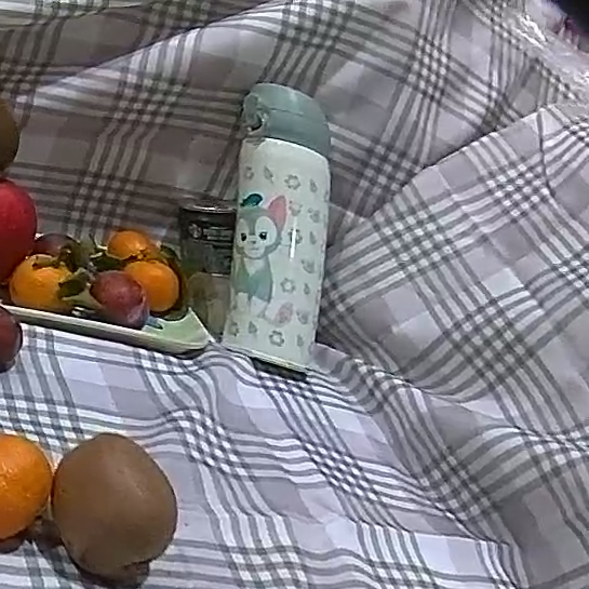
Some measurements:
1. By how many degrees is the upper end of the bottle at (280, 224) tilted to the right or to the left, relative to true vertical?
14° left.
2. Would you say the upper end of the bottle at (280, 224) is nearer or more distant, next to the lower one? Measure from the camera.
More distant.
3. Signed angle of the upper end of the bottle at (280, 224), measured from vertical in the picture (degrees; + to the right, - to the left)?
4
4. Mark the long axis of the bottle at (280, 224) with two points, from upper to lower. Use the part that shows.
(284, 86) and (266, 363)
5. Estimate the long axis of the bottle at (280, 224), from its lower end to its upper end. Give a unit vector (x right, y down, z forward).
[0.19, -0.98, 0.07]
